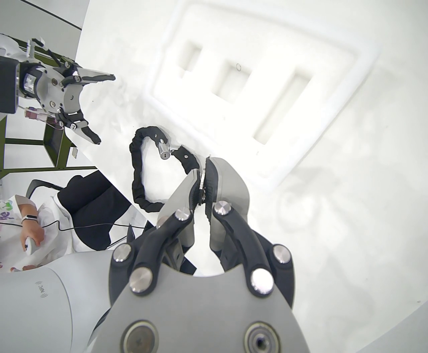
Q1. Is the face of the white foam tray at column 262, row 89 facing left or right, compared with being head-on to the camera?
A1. left

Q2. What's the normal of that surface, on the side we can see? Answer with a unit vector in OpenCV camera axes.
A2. x=-0.47, y=0.10, z=-0.88

